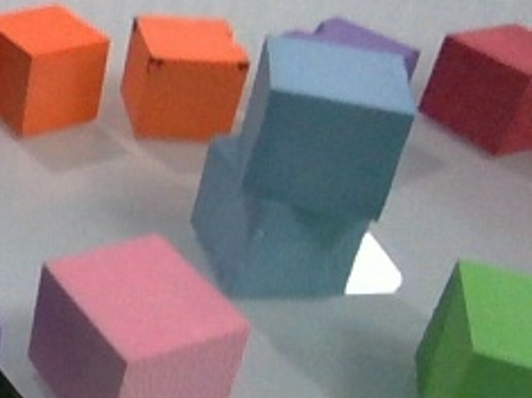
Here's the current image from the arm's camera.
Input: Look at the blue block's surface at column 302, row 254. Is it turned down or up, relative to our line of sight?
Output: Down.
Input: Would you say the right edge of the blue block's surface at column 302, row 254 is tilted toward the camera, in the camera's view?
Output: No.
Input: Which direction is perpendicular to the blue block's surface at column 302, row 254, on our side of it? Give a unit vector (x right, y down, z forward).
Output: (0.30, 0.62, -0.72)
